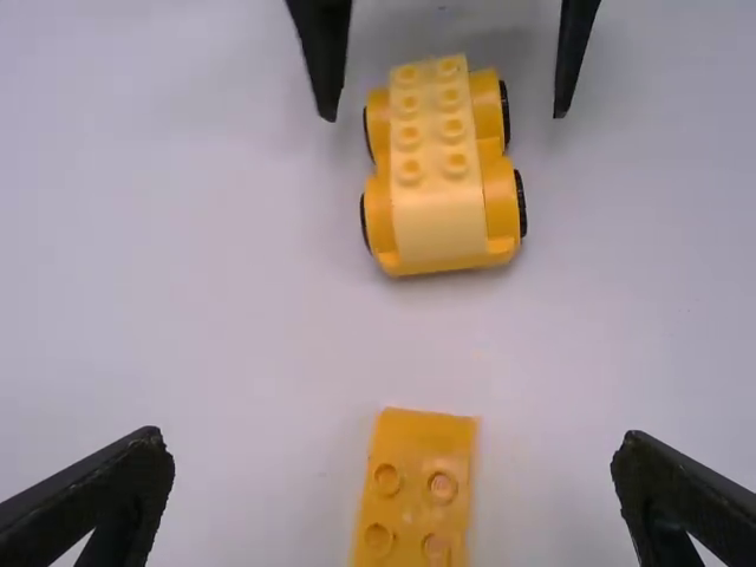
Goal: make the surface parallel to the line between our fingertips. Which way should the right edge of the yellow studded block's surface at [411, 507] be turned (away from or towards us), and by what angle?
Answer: turn it 10 degrees away from us
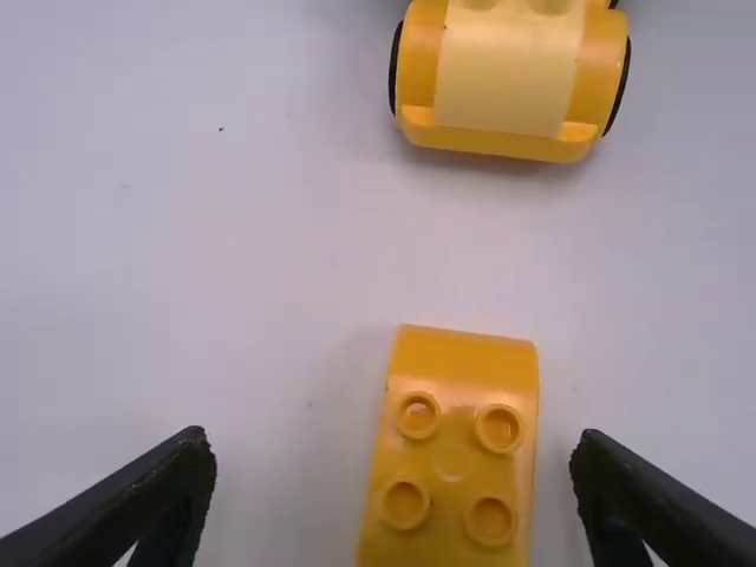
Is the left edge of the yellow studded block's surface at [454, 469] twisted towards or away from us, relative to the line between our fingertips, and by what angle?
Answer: 4 degrees away from us
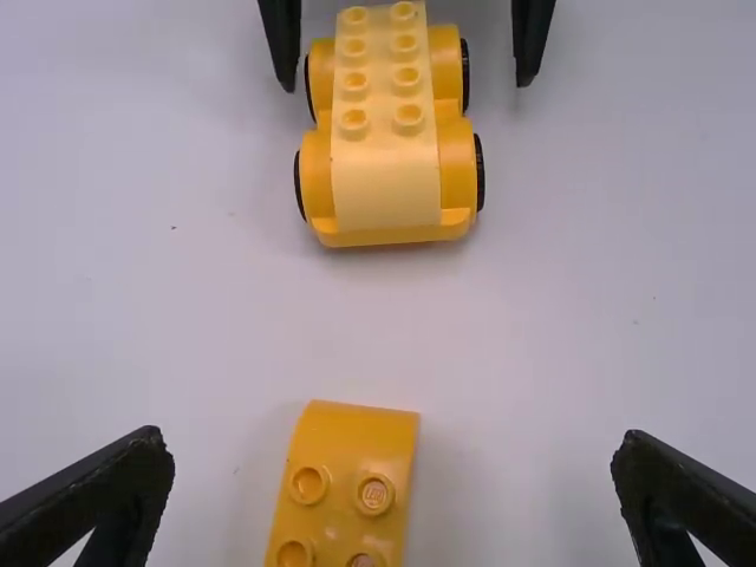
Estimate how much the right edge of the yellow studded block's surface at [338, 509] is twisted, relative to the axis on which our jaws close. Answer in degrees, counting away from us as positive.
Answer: -3
